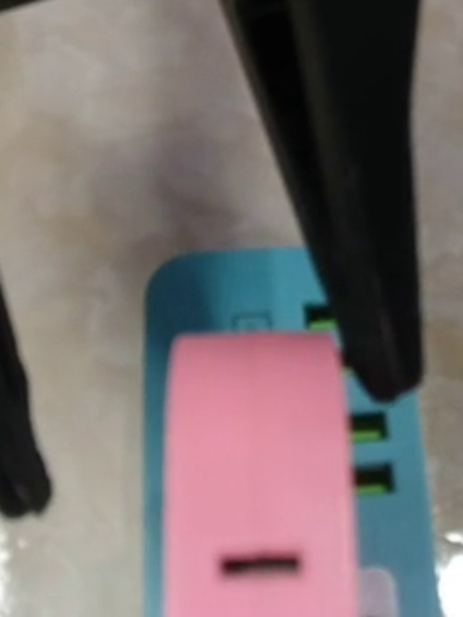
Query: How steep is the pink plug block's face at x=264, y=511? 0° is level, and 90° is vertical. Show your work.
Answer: Normal (right, down, forward): (-0.02, -0.48, -0.88)
Up: (-0.04, -0.42, -0.90)
Result: 4°.
